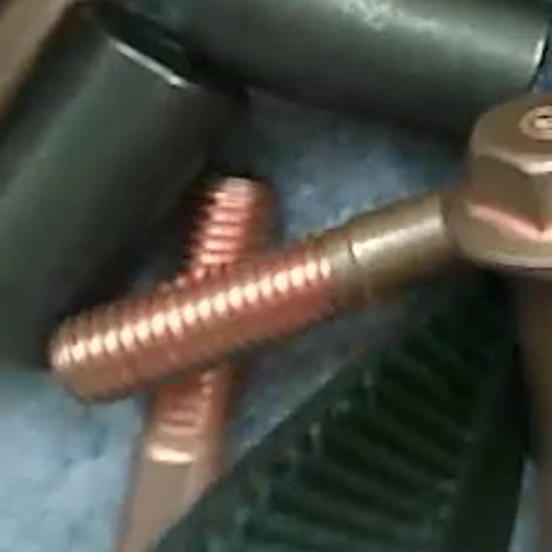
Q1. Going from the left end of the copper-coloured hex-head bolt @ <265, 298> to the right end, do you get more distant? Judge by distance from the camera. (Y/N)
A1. N

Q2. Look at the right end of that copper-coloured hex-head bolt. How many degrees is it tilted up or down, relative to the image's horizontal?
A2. 20 degrees up.

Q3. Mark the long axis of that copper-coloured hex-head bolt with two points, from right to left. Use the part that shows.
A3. <450, 229> and <54, 376>

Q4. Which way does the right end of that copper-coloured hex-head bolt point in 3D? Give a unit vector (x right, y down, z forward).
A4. [0.92, -0.33, -0.21]

